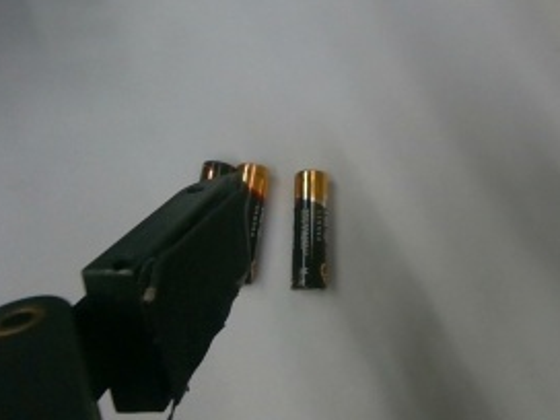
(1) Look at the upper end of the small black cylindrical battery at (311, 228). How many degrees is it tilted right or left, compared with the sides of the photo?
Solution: right by 2 degrees
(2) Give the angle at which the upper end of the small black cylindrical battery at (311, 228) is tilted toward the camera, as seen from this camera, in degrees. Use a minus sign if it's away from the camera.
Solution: -10
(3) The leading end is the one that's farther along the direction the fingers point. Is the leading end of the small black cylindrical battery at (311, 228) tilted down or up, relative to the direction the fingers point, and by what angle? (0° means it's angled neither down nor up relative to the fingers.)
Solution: up by 55 degrees
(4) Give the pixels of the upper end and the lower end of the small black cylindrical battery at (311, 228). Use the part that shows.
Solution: (312, 169) and (309, 289)
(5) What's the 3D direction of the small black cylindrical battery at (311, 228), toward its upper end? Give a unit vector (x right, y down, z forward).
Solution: [0.04, -0.98, 0.21]
